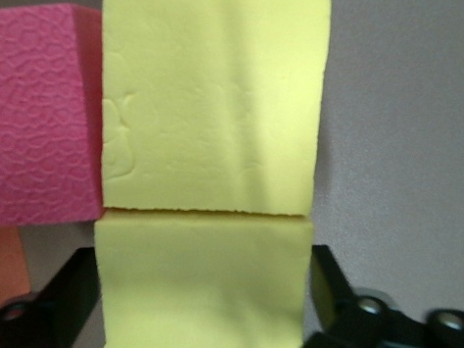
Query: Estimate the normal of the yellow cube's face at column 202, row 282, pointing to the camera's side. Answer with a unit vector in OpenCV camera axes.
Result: x=-0.01, y=0.34, z=-0.94
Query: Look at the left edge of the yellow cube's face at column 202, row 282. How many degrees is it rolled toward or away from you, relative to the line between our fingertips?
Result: away by 2 deg
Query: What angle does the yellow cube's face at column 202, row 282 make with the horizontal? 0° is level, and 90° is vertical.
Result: 1 deg
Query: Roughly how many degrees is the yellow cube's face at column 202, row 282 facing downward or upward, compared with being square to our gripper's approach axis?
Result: down by 4 deg
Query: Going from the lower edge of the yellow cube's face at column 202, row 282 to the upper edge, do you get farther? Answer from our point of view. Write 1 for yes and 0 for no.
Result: 0
